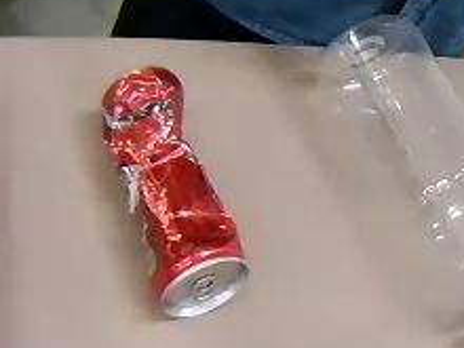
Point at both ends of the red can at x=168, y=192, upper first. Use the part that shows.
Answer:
x=126, y=76 and x=218, y=305
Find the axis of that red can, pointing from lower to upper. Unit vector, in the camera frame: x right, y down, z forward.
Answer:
x=-0.39, y=-0.80, z=0.46
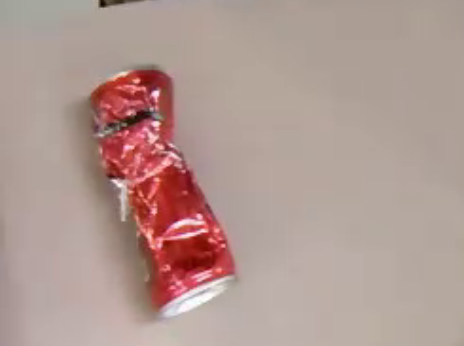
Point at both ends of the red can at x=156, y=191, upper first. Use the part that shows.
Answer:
x=117, y=74 and x=202, y=304
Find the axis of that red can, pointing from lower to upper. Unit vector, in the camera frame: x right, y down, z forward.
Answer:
x=-0.38, y=-0.88, z=0.29
